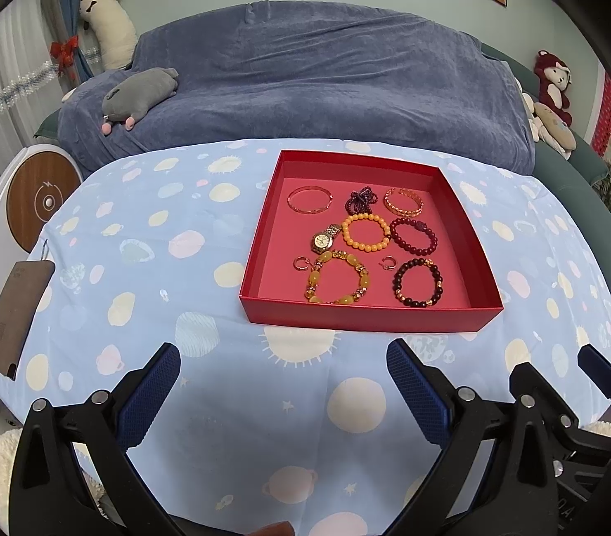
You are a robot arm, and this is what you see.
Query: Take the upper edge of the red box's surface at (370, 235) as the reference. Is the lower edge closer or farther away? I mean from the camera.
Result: Closer
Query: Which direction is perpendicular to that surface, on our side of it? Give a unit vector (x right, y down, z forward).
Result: (0.02, -0.60, -0.80)
